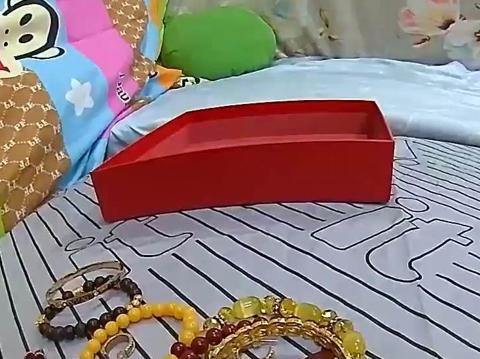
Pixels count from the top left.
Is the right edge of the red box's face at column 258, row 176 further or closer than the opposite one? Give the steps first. Normal (right, down, forward): [-0.21, 0.37, -0.90]
Result: Closer.
